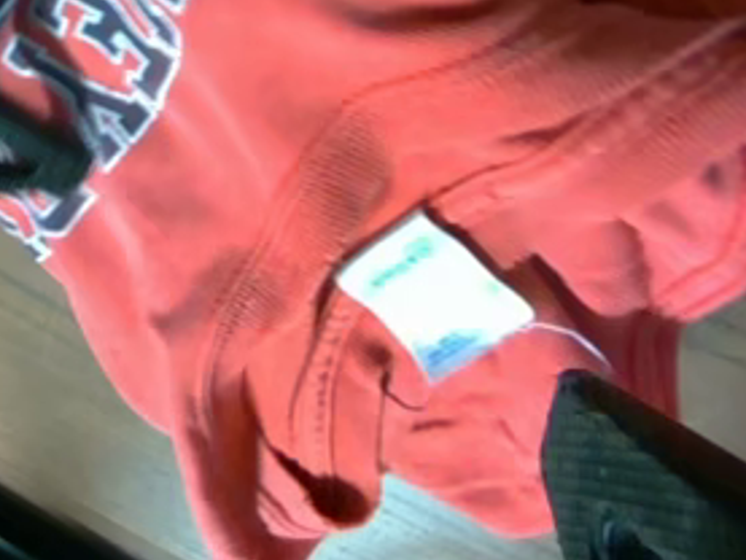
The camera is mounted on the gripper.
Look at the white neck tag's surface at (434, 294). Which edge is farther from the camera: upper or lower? the lower edge
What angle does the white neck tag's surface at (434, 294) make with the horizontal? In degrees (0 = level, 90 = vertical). 7 degrees
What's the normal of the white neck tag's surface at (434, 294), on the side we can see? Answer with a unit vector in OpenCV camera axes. [-0.16, 0.49, -0.85]
